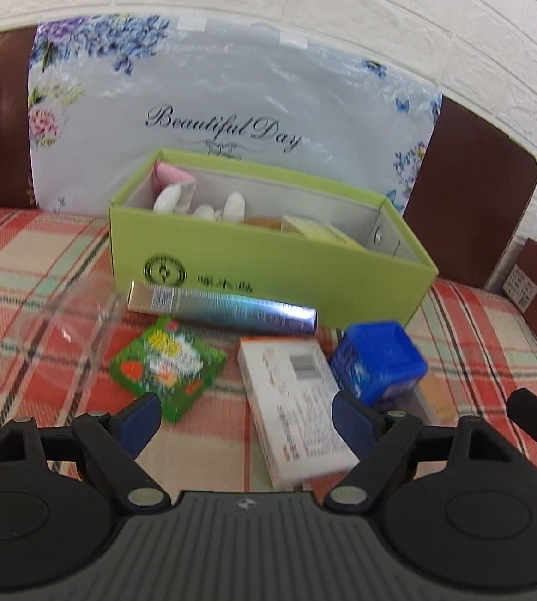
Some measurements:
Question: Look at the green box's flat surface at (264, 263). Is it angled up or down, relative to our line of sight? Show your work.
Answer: Normal (right, down, forward): x=0.01, y=0.67, z=-0.75
Result: down

